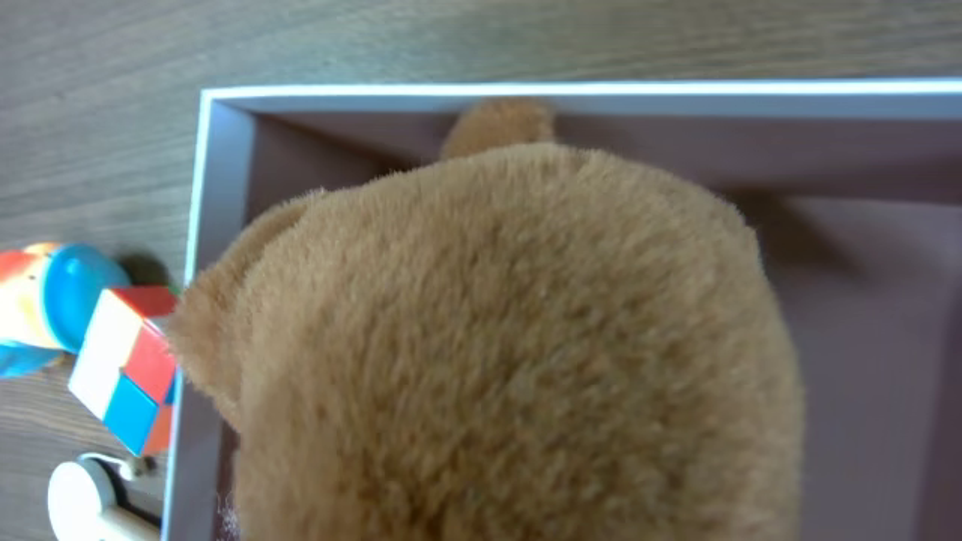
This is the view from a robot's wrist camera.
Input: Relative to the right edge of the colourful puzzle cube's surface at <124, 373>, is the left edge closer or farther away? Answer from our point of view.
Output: farther away
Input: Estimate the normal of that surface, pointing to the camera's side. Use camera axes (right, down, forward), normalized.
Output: (-0.33, 0.01, -0.94)
